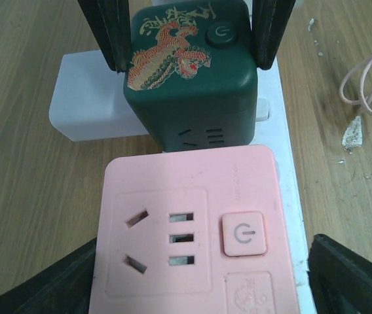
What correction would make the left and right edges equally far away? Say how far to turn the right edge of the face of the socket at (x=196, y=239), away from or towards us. Turn it 9° away from us
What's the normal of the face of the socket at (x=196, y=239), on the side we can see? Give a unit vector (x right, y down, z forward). x=-0.19, y=-0.42, z=-0.89
